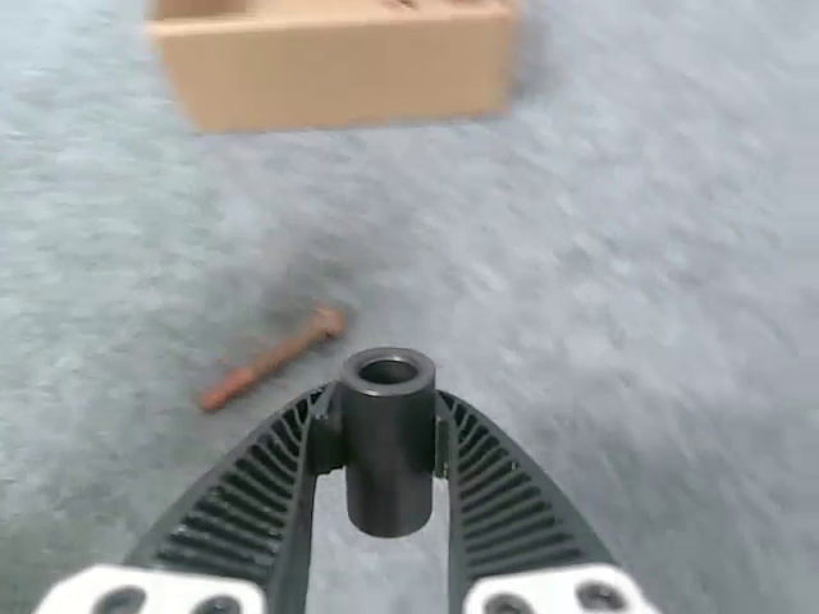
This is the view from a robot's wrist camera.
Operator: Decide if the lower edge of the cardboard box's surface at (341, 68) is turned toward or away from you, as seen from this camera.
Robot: away
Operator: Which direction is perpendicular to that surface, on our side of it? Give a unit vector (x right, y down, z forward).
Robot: x=-0.01, y=0.87, z=-0.49
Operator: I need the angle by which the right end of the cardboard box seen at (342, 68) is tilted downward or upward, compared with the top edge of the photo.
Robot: 3 degrees up
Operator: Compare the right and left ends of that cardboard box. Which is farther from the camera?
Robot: left
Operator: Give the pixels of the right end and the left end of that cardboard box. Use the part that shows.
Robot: (515, 60) and (157, 77)
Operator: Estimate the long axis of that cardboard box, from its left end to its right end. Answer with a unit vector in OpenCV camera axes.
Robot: x=1.00, y=-0.03, z=-0.07
